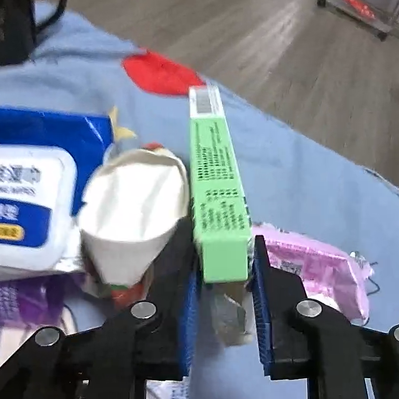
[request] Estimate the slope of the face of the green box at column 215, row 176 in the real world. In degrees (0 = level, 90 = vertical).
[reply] 22 deg
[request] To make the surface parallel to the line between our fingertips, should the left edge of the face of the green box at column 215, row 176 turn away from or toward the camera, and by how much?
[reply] turn it toward the camera by 2 deg
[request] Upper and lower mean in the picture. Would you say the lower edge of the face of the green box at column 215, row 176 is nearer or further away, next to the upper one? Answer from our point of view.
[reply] nearer
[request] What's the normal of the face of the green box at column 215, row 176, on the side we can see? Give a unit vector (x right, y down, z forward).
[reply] [-0.08, -0.75, -0.65]
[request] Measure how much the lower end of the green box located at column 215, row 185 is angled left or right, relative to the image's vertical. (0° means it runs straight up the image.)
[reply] right by 8 deg
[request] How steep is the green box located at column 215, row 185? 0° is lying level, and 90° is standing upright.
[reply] 17 deg
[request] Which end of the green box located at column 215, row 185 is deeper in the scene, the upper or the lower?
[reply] upper
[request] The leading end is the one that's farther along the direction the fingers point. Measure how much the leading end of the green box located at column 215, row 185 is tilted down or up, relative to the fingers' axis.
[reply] up by 22 deg
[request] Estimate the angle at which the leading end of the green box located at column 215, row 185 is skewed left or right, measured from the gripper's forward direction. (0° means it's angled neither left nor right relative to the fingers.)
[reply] left by 7 deg
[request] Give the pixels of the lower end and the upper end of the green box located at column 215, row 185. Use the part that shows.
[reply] column 229, row 283 and column 203, row 86
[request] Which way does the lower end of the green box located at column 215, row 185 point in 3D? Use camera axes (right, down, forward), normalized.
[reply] [0.04, 0.67, -0.74]
